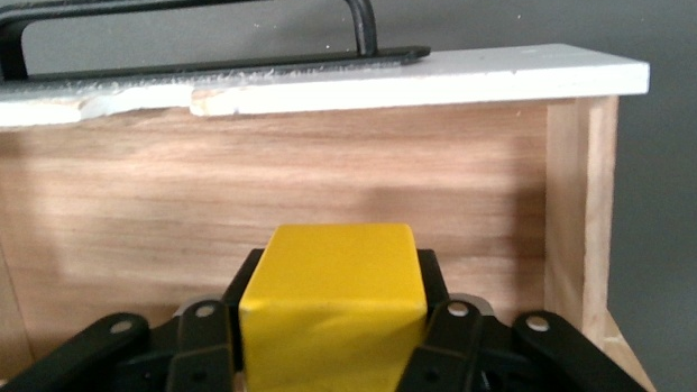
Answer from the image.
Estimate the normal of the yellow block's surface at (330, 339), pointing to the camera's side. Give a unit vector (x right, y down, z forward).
x=-0.03, y=0.39, z=-0.92
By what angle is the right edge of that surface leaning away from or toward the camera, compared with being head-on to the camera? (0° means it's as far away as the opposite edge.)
toward the camera by 4 degrees
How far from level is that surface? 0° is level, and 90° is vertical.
5 degrees
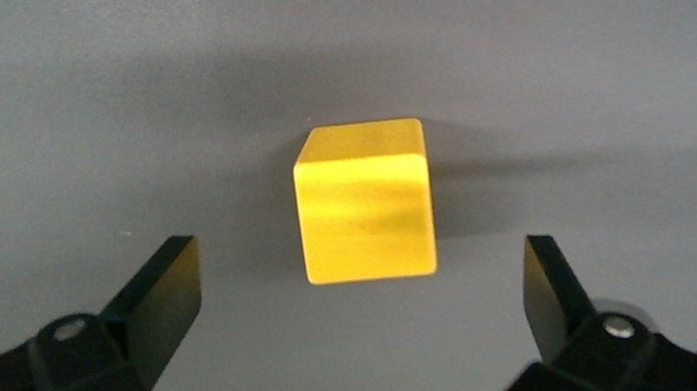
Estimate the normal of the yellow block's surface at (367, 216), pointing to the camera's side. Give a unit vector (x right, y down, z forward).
x=-0.07, y=0.36, z=-0.93
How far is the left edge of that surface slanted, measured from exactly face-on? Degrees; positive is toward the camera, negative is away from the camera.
-2
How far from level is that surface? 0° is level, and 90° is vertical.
2 degrees
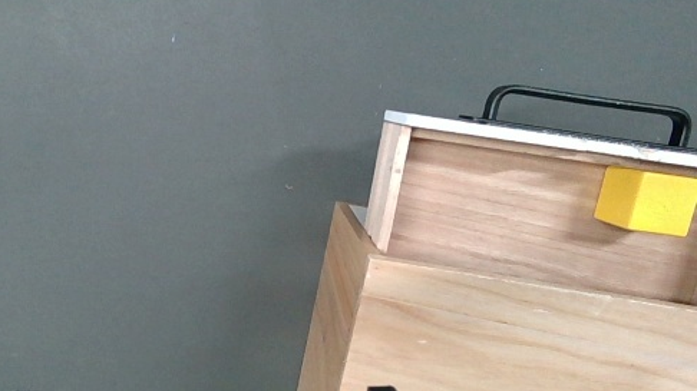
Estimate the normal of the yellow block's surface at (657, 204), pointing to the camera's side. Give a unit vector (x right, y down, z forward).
x=0.08, y=0.24, z=-0.97
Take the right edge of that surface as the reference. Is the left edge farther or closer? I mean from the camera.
closer
